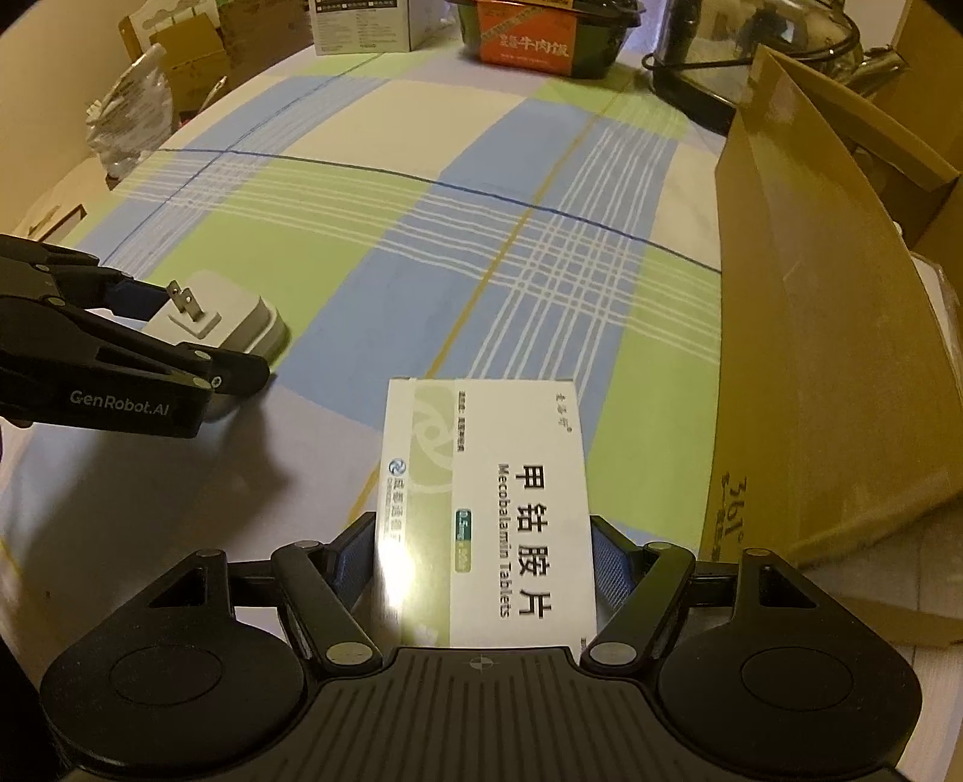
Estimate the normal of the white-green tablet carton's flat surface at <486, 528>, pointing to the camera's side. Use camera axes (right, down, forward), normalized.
x=0.02, y=-0.51, z=-0.86
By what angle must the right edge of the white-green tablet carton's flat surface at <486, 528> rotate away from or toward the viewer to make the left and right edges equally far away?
Turn it 2 degrees toward the viewer
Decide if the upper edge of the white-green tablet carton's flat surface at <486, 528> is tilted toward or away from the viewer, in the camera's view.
Away from the viewer
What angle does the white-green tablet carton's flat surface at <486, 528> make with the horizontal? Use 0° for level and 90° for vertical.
1 degree
